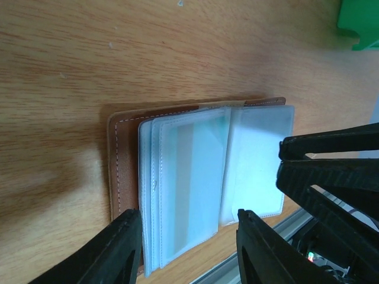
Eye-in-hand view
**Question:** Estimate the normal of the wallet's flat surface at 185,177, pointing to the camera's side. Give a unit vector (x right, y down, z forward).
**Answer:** x=0.71, y=0.25, z=-0.66

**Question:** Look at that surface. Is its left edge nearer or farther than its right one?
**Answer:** Nearer.

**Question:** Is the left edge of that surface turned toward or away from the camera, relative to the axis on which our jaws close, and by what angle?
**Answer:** 46° toward the camera.

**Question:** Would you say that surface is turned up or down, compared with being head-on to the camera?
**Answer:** Down.

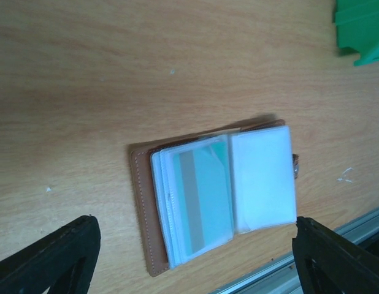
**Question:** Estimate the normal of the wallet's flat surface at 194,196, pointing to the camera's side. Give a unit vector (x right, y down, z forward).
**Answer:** x=0.52, y=0.10, z=-0.85

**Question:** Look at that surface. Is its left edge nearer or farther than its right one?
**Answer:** Nearer.

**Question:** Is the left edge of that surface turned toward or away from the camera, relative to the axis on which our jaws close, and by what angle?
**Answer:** 33° toward the camera.

